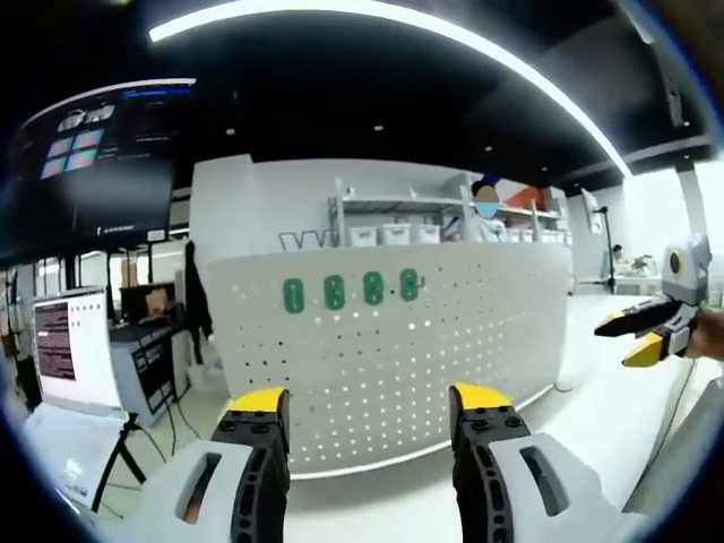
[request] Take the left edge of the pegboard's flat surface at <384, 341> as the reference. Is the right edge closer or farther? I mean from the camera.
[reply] farther
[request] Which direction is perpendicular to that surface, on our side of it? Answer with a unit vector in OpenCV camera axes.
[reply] [0.23, -0.01, -0.97]
